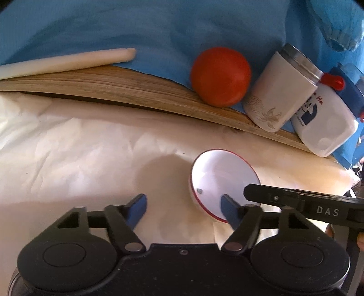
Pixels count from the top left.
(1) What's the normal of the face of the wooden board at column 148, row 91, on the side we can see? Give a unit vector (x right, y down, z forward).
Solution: (0.28, -0.54, -0.79)
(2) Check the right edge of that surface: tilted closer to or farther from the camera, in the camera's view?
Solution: farther
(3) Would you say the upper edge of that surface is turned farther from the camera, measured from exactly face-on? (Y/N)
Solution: Y
